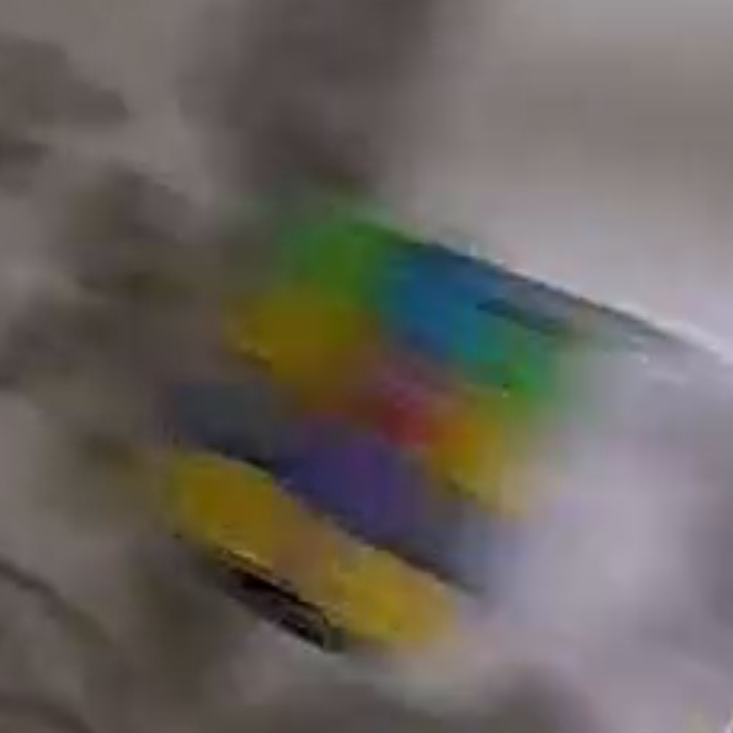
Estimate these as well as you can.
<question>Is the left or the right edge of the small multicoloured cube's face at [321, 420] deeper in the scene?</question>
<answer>Left</answer>
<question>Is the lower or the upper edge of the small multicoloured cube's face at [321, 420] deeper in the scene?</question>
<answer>Upper</answer>
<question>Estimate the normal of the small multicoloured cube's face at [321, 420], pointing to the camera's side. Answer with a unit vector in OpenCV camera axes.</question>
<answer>(-0.25, -0.18, -0.95)</answer>
